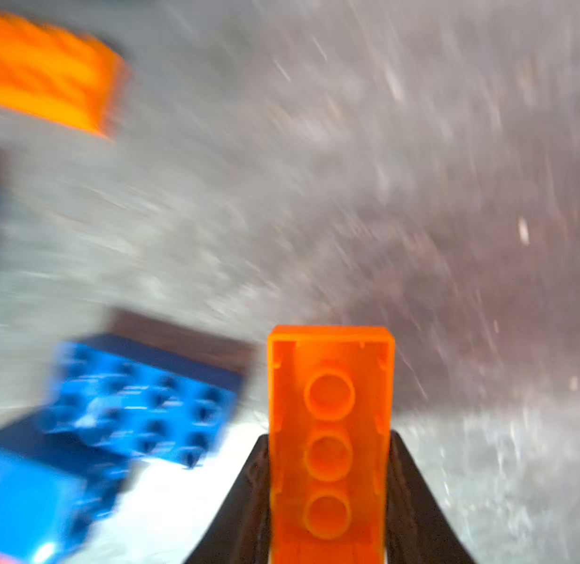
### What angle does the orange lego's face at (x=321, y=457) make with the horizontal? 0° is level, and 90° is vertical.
2°

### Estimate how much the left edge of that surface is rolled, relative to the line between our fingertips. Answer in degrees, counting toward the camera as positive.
-1

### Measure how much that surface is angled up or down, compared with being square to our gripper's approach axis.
up by 27°

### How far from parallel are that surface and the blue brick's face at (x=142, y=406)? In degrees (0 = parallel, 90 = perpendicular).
4°

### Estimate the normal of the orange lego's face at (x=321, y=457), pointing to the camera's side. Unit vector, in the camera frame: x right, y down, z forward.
[-0.12, 0.01, -0.99]

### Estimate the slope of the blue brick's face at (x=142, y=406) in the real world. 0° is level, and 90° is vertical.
4°

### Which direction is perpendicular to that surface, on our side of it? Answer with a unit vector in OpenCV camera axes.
[-0.07, -0.03, -1.00]

